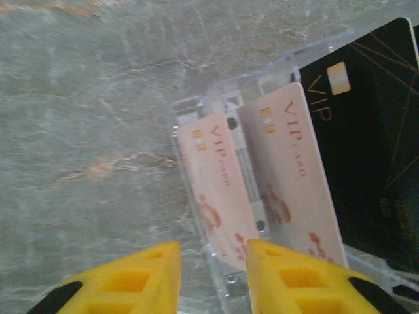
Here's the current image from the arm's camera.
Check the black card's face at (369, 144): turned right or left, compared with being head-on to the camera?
left
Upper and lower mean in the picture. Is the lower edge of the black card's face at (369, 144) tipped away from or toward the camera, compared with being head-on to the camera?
away from the camera
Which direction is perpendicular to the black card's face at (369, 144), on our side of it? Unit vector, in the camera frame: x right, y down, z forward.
[-0.90, 0.26, -0.36]
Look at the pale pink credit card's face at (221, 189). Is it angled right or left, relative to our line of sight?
left
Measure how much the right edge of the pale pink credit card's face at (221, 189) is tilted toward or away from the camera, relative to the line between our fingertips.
toward the camera by 54°
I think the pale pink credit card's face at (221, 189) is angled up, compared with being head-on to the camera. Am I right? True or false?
false
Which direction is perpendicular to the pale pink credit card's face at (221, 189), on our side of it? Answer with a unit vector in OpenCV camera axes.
[-0.82, 0.28, -0.50]
